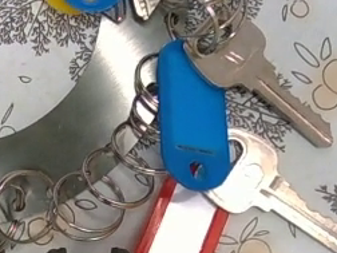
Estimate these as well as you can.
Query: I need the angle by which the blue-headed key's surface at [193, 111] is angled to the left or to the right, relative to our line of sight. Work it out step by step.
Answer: Normal (right, down, forward): (0.17, -0.37, -0.91)
Result: 13 degrees right
